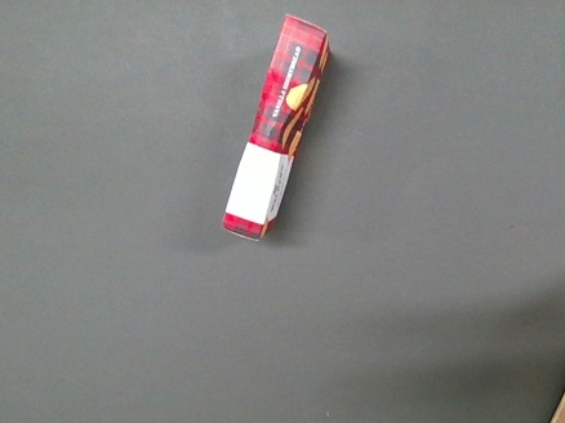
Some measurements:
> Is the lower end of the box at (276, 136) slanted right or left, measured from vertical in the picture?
left
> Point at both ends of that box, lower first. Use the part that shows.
(243, 236) and (312, 24)
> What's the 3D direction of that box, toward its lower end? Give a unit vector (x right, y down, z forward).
(-0.33, 0.93, 0.15)
